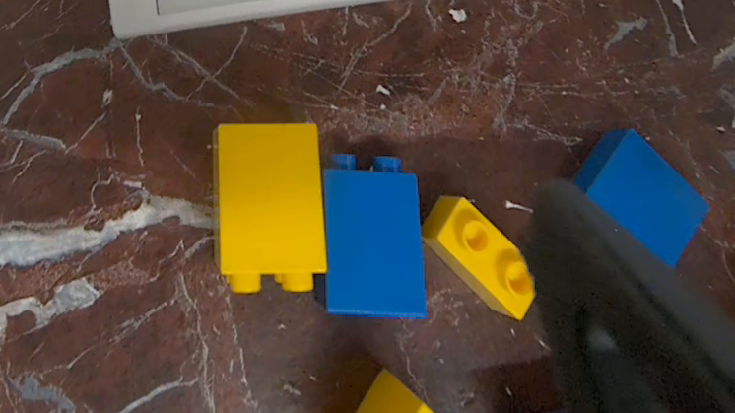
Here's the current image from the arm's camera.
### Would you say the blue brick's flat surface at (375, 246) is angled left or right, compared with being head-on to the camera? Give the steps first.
Normal (right, down, forward): x=0.25, y=0.02, z=-0.97
Result: Right.

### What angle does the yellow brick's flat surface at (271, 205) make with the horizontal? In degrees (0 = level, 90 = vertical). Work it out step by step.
Normal (right, down, forward): x=0.26, y=0.03, z=-0.96
Up: x=0.27, y=0.02, z=-0.96
Result: 0°.

